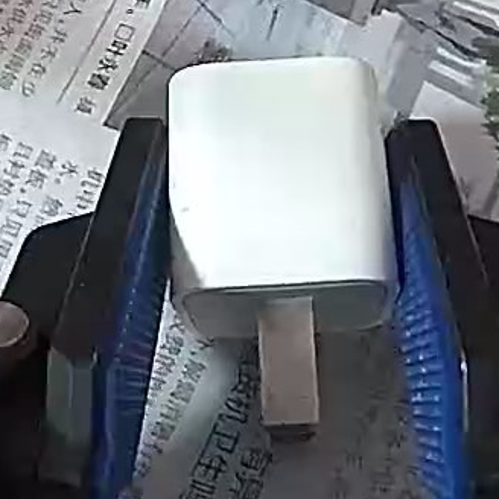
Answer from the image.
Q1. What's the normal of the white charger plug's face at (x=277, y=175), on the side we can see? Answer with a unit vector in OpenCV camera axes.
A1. x=-0.11, y=-0.28, z=-0.95

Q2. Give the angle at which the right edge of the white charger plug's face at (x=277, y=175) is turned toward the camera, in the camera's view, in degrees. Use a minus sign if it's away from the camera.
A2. 5

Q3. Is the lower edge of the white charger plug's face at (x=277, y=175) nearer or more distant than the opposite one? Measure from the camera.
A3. nearer

